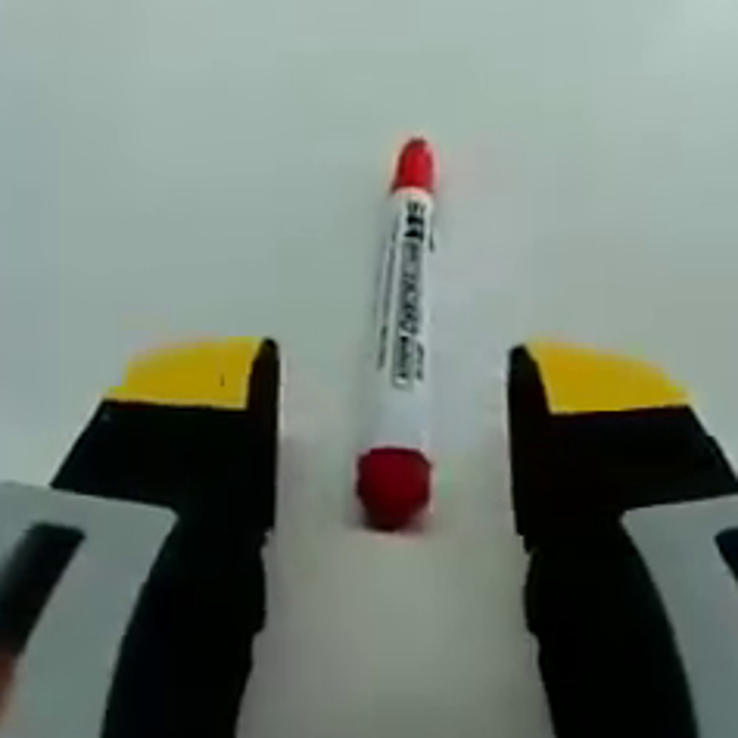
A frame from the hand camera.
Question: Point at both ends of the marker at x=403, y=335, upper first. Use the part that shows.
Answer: x=414, y=138 and x=388, y=528

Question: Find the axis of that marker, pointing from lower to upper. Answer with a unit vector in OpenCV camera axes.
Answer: (0.09, -0.76, 0.65)

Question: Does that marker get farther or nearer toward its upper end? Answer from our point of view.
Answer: Farther

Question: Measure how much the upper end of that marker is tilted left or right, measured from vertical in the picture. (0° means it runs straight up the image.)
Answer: 4 deg right

